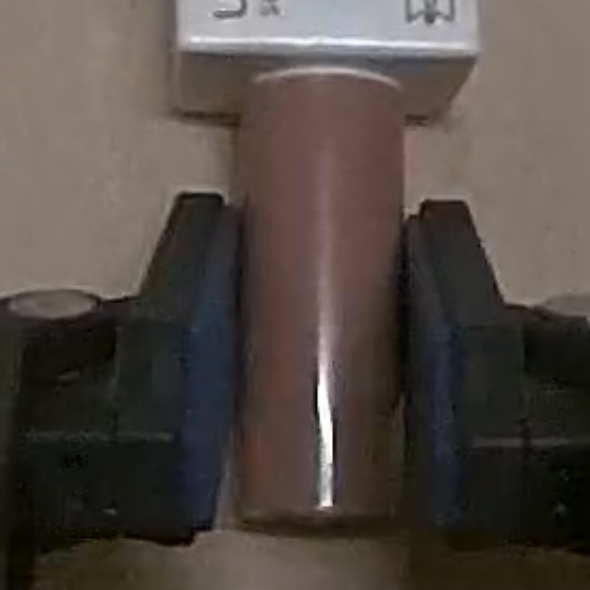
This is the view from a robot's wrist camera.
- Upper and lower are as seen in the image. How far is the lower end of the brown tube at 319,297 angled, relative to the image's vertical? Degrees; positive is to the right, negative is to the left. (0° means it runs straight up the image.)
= -1
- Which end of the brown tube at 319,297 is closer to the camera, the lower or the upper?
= The lower end.
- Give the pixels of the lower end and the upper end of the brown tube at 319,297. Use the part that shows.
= 317,524 and 321,70
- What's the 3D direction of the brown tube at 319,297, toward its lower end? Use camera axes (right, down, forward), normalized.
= [-0.02, 0.93, -0.36]
